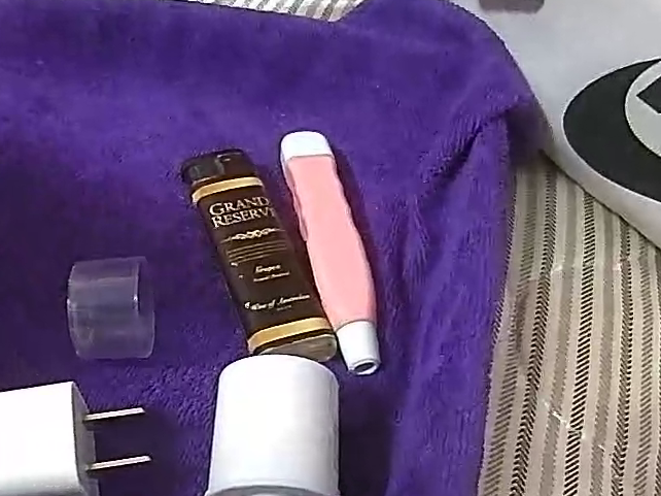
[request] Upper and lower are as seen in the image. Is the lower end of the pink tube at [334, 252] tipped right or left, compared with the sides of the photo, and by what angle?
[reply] 15 deg right
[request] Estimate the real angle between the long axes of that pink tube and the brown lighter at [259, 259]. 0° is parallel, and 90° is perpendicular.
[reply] 10 deg
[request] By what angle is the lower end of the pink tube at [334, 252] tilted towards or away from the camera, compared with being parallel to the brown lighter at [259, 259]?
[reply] 3 deg towards the camera
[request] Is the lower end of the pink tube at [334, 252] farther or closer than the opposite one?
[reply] closer
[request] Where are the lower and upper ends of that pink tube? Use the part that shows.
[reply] [366, 374] and [299, 130]
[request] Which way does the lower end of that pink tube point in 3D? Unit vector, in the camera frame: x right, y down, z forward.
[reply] (0.21, 0.77, -0.60)
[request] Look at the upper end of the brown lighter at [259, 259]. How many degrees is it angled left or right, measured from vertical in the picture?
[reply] 23 deg left
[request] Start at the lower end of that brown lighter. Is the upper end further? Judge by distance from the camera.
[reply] yes
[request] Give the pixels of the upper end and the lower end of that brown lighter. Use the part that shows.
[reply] [211, 149] and [305, 370]
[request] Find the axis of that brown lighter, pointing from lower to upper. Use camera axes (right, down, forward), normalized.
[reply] (-0.38, -0.74, 0.56)
